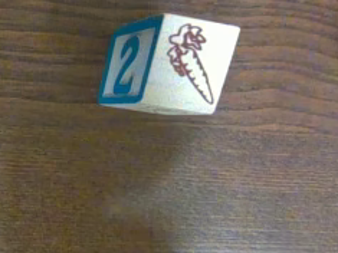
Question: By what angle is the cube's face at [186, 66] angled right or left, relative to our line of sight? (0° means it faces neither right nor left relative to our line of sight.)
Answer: right by 37 deg

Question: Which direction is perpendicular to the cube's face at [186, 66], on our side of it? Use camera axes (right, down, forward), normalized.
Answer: (0.58, 0.11, -0.80)

